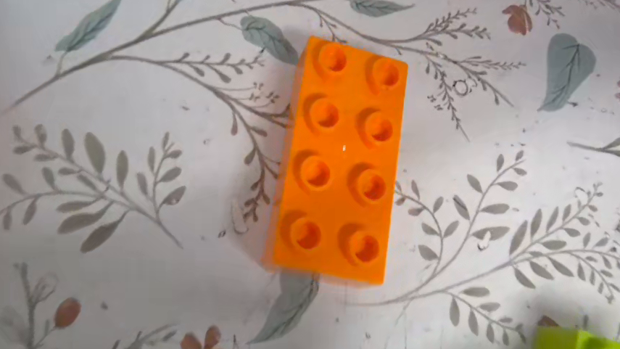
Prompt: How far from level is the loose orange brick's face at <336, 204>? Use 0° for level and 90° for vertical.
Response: 2°

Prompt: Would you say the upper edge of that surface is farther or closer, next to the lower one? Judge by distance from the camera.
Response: Farther

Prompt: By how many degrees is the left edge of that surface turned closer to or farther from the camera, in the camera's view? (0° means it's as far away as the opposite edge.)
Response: Closer to the camera by 15°

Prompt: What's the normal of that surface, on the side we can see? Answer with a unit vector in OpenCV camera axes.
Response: (0.20, -0.22, -0.95)

